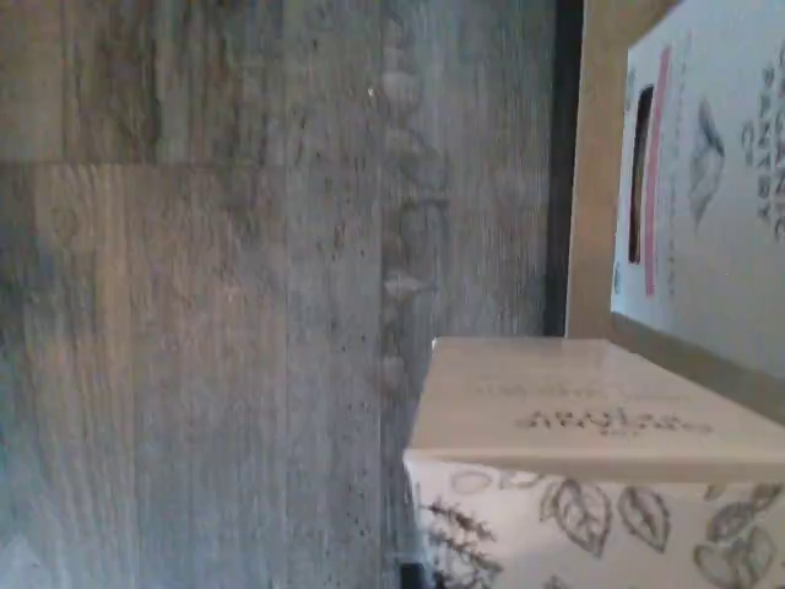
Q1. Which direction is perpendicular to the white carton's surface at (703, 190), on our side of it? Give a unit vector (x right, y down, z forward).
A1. [-1.00, -0.01, 0.04]

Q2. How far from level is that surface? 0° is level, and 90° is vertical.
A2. 88°

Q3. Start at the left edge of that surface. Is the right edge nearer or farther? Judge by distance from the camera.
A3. nearer

